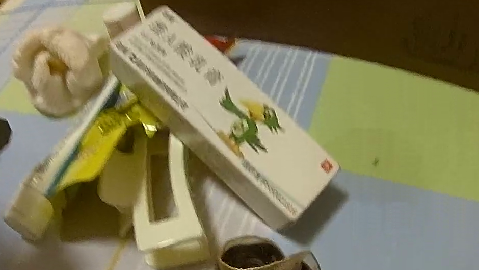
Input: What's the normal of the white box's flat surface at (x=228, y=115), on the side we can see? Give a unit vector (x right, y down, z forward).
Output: [0.19, -0.39, -0.90]
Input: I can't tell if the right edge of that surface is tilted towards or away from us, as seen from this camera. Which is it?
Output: Away.
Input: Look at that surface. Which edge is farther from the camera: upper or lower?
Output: The upper edge.
